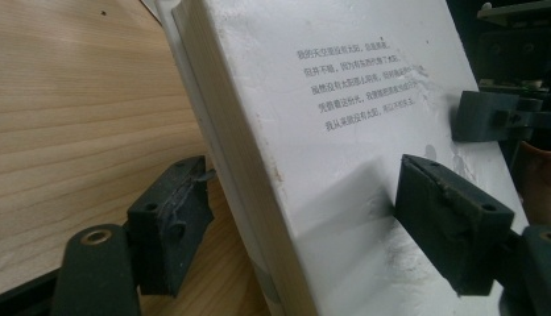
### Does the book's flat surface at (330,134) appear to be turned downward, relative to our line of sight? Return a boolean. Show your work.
Normal (right, down, forward): (0.54, -0.17, -0.83)
Result: false

